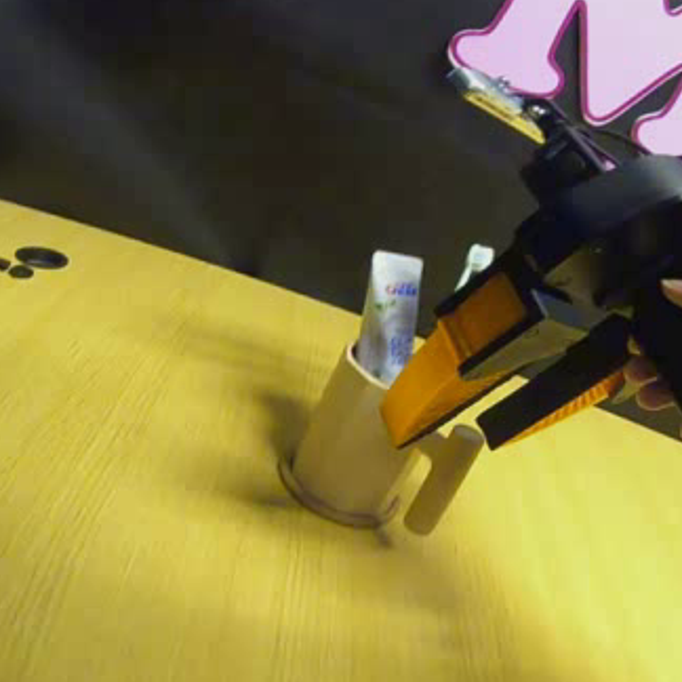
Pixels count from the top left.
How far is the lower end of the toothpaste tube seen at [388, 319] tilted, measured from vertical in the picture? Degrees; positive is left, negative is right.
9
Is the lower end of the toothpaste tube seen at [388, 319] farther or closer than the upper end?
closer
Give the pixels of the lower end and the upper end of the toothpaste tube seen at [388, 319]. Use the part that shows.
[377, 384] and [398, 254]
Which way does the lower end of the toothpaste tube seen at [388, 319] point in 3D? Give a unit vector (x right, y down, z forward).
(-0.15, 0.96, -0.24)
